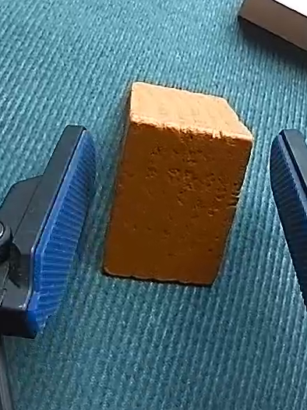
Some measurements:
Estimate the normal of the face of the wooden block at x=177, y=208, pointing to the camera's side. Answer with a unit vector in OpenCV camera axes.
(0.06, 0.49, -0.87)
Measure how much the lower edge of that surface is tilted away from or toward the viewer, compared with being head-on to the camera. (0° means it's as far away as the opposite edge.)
30° away from the viewer
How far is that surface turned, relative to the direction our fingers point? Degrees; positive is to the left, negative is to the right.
-6
